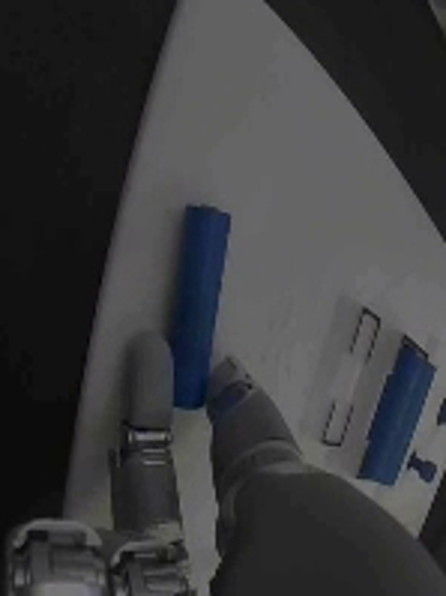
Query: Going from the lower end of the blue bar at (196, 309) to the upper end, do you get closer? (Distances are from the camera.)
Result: Yep
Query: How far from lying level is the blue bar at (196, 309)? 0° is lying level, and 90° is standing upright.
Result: 0°
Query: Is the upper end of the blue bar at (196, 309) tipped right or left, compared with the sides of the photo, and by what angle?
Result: 6° right
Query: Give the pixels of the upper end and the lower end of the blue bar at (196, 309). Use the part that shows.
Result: (208, 207) and (186, 410)
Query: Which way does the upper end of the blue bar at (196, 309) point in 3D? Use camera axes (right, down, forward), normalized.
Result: x=0.15, y=-0.98, z=-0.12
